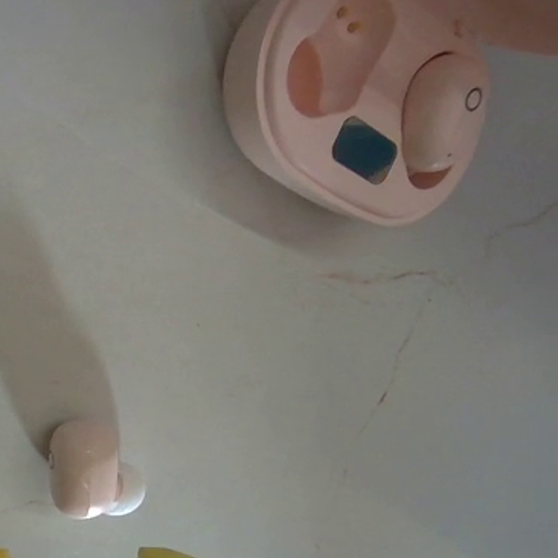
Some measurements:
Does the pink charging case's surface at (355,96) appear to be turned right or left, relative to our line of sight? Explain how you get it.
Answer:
Normal (right, down, forward): x=0.60, y=0.17, z=-0.78
Result: Right
